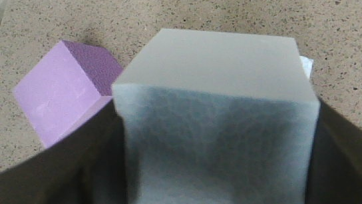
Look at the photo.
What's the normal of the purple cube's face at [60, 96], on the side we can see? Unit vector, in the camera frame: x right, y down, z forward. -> x=-0.37, y=0.01, z=-0.93
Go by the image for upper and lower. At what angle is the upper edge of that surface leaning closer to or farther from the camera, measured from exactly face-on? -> 2° farther
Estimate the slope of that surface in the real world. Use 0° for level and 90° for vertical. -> 0°
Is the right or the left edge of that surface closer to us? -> right
